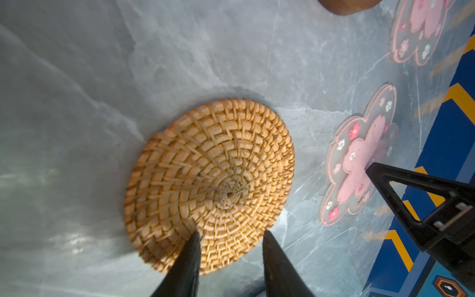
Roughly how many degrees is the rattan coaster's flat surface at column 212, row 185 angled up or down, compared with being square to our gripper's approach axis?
9 degrees up
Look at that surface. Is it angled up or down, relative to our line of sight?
down
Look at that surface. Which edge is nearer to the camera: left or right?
left
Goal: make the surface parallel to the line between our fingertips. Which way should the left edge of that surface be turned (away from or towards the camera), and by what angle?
turn it 26 degrees away from the camera
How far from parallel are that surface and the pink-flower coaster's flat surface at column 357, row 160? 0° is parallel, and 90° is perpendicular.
4 degrees
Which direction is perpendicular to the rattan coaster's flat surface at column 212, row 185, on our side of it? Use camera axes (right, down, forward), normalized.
(0.47, 0.28, -0.84)
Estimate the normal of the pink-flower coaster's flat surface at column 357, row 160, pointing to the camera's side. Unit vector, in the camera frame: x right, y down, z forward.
(0.51, 0.32, -0.80)
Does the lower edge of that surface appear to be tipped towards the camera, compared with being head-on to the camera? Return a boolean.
false
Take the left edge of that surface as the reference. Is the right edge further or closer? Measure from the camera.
further
